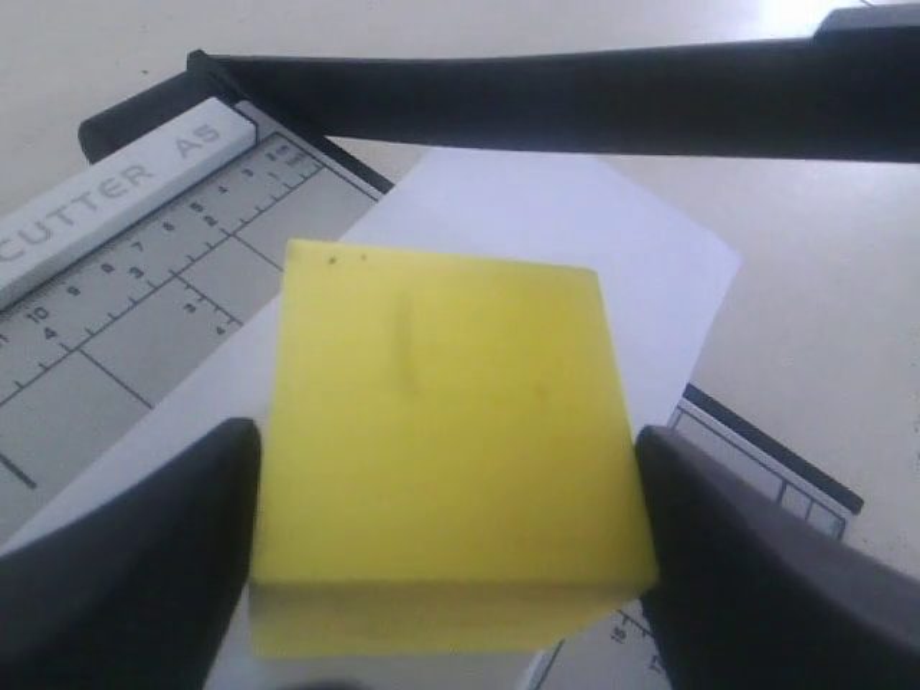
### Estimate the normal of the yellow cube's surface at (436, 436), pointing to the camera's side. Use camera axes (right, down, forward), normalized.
x=0.23, y=-0.49, z=-0.84

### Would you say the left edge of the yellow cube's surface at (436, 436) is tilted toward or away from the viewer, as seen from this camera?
Toward.

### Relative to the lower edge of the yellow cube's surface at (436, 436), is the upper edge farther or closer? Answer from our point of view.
Farther.

